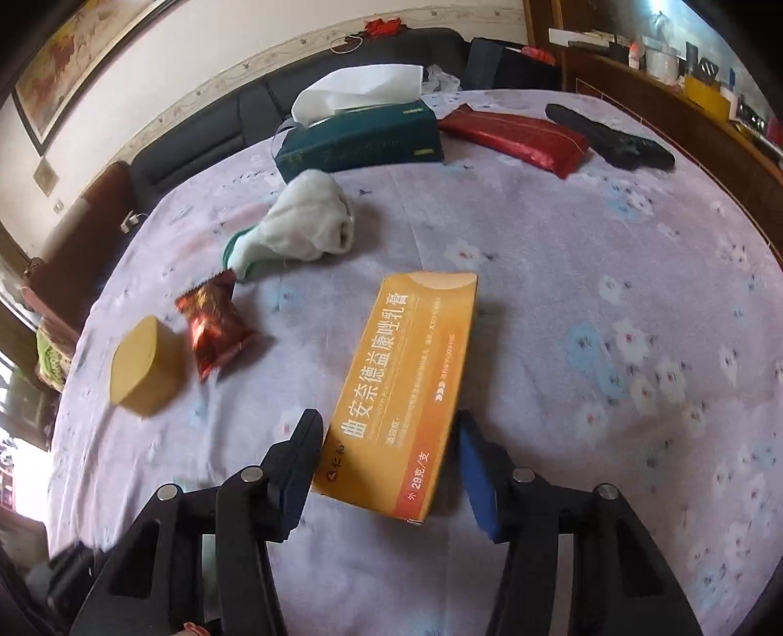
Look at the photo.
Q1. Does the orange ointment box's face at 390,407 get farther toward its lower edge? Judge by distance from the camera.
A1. Nope

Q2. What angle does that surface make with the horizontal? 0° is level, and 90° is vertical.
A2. 6 deg

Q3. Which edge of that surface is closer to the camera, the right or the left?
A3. Right

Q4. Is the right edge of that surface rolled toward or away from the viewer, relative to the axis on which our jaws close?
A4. Toward

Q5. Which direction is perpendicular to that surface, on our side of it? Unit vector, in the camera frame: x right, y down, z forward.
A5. (-0.19, -0.63, -0.75)

